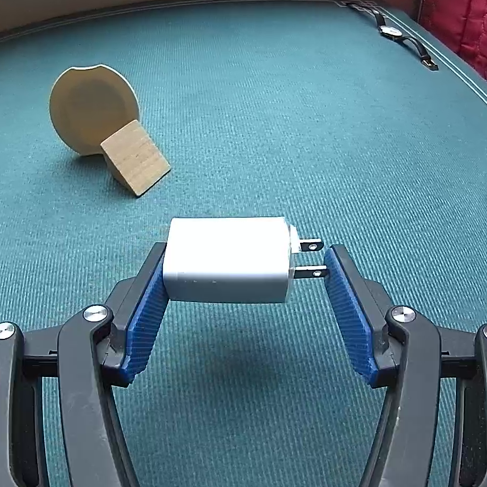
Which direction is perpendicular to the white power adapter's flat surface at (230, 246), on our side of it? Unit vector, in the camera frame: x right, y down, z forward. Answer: x=0.00, y=-0.52, z=-0.85
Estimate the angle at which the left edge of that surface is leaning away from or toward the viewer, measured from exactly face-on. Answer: away from the viewer by 2 degrees
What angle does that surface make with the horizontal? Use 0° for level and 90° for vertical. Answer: 3 degrees
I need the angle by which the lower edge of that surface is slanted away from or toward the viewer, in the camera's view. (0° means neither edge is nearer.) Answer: toward the viewer by 31 degrees
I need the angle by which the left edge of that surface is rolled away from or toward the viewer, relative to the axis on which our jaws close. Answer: away from the viewer by 1 degree
